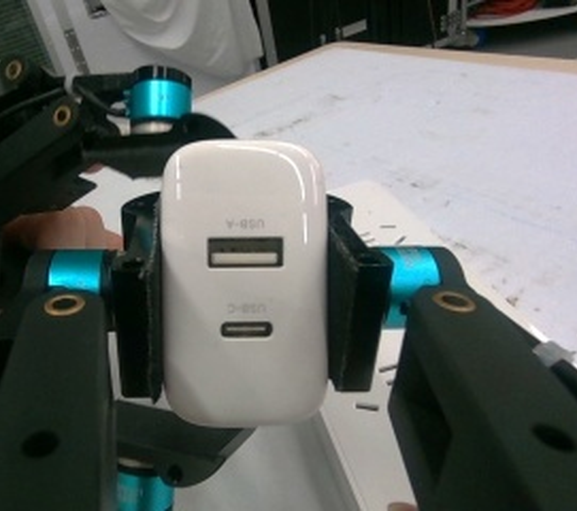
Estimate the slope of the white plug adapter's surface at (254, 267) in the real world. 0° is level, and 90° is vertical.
58°

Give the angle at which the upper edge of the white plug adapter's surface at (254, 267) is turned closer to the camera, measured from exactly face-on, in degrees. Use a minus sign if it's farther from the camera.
4

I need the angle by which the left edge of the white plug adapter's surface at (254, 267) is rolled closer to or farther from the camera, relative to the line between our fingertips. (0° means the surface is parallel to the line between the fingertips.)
farther by 2°

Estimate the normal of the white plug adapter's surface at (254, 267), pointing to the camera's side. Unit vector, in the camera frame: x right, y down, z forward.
x=0.17, y=0.04, z=-0.98

